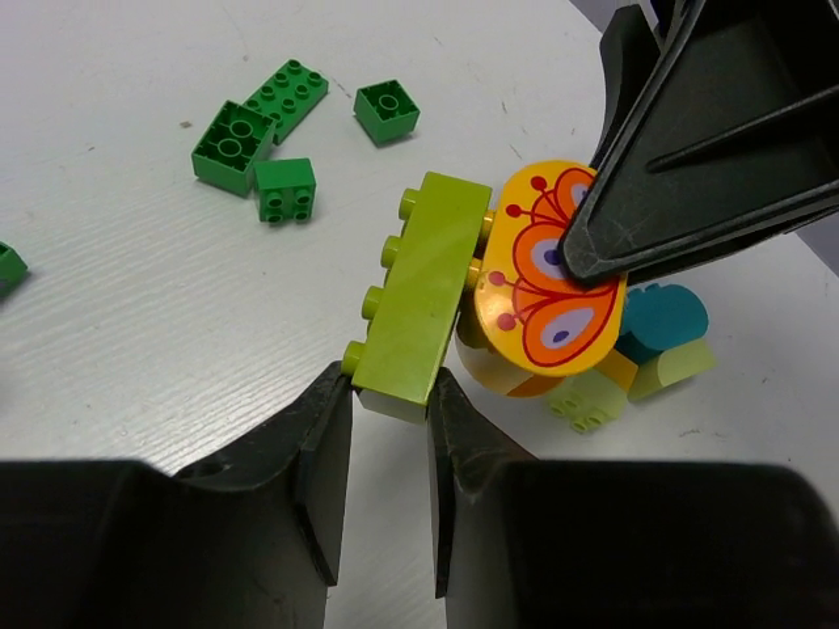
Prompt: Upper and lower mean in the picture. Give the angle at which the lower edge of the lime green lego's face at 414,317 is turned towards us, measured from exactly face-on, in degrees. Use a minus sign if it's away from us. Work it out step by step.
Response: Normal (right, down, forward): [-0.07, -0.30, -0.95]
Result: 17

